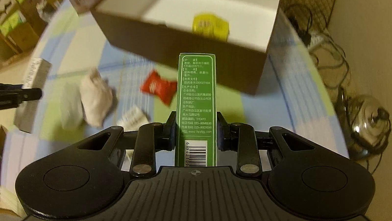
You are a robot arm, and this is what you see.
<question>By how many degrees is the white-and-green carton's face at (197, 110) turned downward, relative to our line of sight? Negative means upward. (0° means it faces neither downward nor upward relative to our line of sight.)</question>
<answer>-11</answer>
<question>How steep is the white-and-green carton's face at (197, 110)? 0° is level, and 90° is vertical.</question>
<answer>12°</answer>
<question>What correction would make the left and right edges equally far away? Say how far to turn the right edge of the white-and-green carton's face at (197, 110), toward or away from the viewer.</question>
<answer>turn it 1° away from the viewer</answer>
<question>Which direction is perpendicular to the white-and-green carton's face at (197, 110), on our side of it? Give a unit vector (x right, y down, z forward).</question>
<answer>(-0.03, -0.20, -0.98)</answer>
